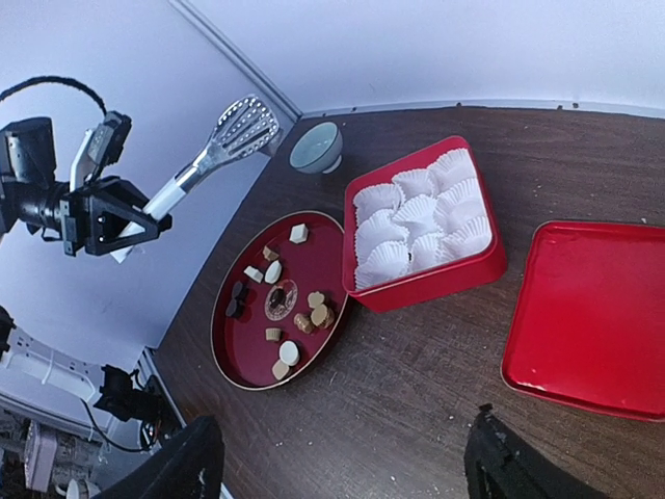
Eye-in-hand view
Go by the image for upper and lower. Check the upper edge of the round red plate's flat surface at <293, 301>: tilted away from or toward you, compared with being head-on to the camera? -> away
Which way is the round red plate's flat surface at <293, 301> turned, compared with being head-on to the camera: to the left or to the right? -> left
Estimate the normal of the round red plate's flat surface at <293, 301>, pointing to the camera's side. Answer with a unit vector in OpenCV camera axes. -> x=-0.59, y=-0.47, z=-0.66
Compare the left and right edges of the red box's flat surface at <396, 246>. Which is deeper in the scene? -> left
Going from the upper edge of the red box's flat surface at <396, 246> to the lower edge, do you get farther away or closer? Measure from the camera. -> closer
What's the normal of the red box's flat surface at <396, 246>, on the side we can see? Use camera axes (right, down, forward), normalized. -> x=-0.56, y=-0.46, z=-0.68
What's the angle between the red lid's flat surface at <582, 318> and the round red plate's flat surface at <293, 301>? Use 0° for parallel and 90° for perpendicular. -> 0°
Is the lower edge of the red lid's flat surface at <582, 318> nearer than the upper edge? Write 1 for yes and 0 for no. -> 1
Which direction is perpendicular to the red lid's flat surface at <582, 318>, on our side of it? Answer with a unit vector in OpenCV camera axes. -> x=-0.59, y=-0.47, z=-0.66
